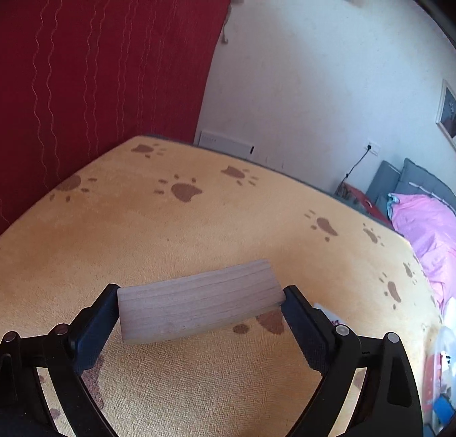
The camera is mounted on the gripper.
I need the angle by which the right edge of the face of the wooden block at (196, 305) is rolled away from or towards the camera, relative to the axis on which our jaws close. away from the camera by 3 deg
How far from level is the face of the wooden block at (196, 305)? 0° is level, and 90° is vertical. 13 deg
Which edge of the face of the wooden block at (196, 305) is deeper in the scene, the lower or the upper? the upper edge
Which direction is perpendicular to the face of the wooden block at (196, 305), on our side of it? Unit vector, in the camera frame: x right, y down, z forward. x=0.16, y=-0.64, z=-0.75
